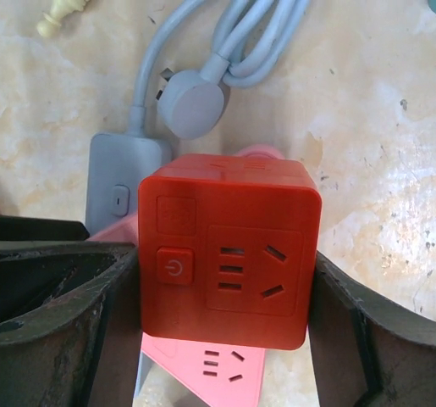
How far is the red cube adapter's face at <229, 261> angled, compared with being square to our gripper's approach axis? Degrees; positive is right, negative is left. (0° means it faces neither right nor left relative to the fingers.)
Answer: -5
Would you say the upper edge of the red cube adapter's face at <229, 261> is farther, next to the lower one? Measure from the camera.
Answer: Nope.
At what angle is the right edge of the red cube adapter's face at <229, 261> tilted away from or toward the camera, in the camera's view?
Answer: Toward by 5°.
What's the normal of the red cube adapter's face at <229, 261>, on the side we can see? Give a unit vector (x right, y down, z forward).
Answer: [-0.11, 0.21, -0.97]
